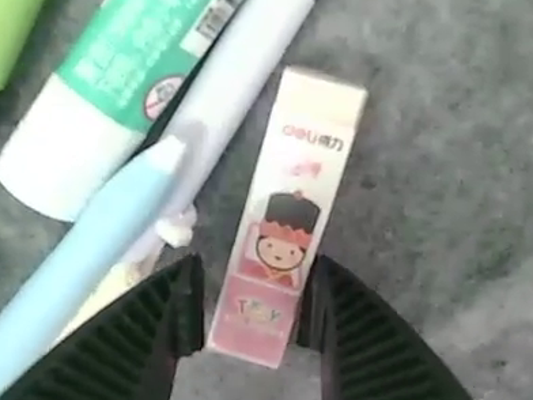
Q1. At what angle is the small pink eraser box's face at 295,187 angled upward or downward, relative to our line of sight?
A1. 18 degrees down.

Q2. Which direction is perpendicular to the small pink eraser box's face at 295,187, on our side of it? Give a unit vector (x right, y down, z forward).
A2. x=-0.11, y=0.33, z=-0.94

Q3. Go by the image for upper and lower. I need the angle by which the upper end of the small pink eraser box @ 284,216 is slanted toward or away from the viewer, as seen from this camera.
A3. 21 degrees toward.

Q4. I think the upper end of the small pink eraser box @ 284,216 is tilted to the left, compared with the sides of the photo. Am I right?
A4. No.

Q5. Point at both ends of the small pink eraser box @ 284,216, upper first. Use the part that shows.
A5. 328,76 and 240,359

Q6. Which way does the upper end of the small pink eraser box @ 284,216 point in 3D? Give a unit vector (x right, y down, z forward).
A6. x=0.27, y=-0.91, z=-0.33

